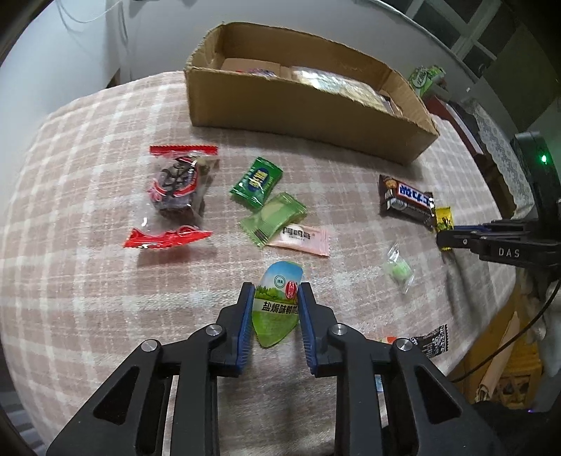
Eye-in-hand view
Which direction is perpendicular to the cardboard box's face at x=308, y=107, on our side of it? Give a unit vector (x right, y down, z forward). (-0.01, 0.95, -0.30)
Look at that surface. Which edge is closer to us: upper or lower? Upper
